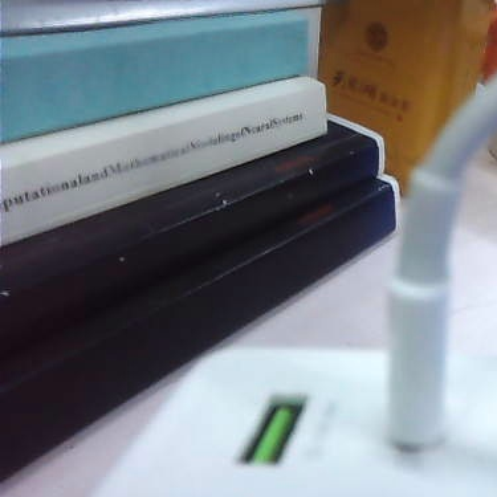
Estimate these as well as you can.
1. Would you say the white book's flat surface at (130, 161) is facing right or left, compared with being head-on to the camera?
right
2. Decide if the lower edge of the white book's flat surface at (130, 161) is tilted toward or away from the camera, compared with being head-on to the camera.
away from the camera
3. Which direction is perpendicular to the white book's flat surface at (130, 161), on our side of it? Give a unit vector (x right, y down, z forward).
x=0.71, y=0.22, z=-0.67
